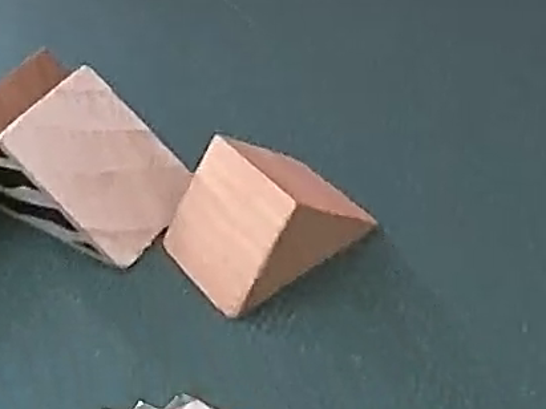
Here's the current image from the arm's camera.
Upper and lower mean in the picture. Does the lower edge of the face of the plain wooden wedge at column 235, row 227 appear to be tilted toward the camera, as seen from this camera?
Yes
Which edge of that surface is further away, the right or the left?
Left
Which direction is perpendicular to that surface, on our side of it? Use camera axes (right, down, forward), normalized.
[-0.67, -0.15, -0.72]
